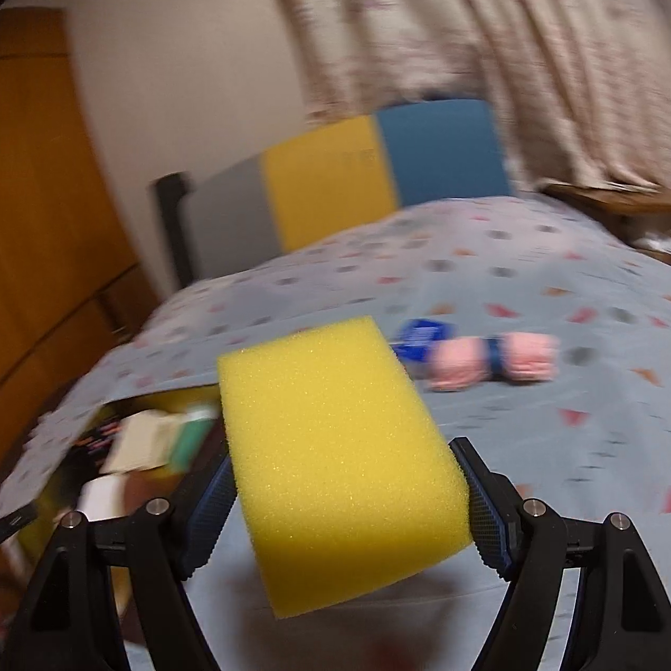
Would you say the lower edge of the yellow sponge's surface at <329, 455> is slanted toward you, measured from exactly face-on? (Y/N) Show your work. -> Normal (right, down, forward): [-0.02, -0.72, -0.69]
Result: Y
